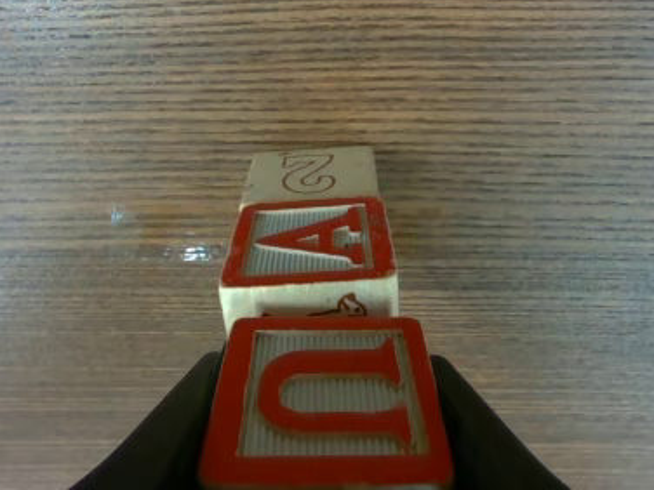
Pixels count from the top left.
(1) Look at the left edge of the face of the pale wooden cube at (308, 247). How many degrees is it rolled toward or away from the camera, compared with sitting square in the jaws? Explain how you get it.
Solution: Normal (right, down, forward): (-0.08, -0.84, -0.53)
Line between the fingertips: (1.00, 0.01, -0.01)
Result: away by 5°
